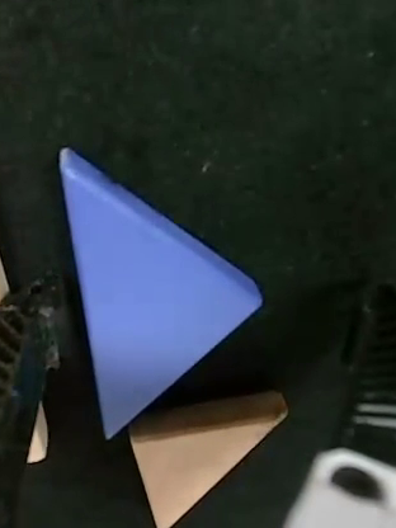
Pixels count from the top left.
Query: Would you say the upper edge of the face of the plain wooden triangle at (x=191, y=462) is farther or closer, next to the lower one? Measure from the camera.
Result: closer
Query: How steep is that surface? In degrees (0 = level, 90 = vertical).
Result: 3°
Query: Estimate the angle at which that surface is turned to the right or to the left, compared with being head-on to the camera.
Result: 11° right
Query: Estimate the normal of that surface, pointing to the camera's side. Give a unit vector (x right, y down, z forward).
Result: [0.15, 0.51, -0.84]
